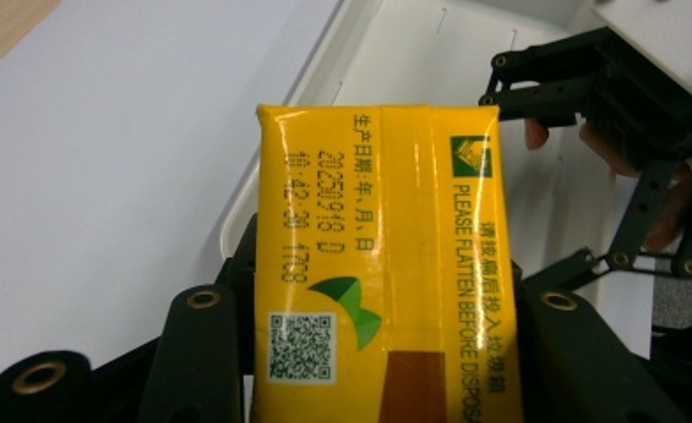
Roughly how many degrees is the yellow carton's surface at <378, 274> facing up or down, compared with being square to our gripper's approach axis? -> 26° up
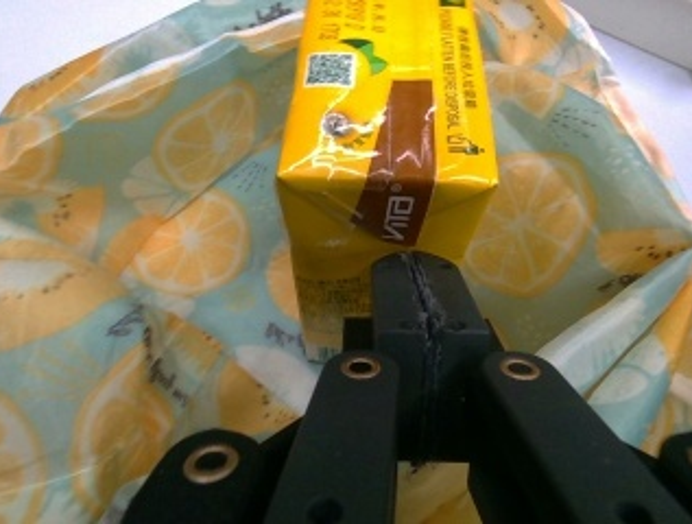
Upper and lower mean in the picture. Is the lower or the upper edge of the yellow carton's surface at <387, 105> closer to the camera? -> lower
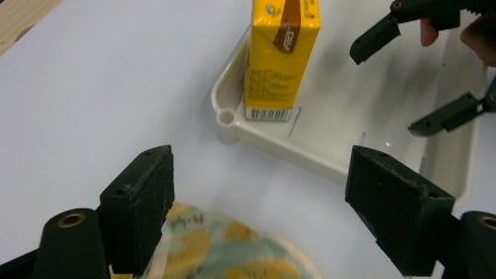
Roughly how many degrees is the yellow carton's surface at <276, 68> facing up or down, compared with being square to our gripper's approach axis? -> 45° down
